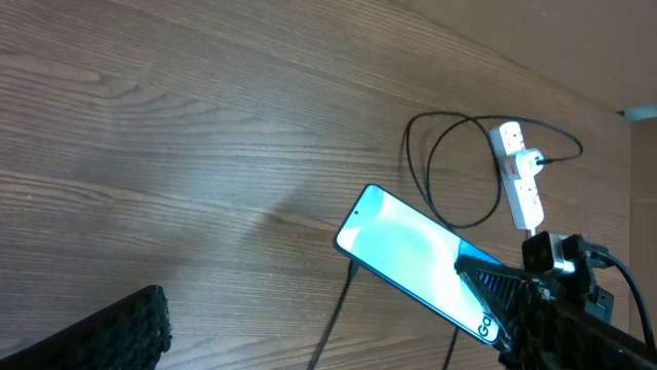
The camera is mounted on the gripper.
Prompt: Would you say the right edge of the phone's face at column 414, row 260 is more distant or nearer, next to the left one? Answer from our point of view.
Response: more distant

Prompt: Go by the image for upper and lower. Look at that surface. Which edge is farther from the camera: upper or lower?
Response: upper

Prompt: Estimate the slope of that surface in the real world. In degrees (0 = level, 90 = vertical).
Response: 25°

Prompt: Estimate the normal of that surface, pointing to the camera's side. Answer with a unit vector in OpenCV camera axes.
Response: (0.17, -0.42, -0.89)

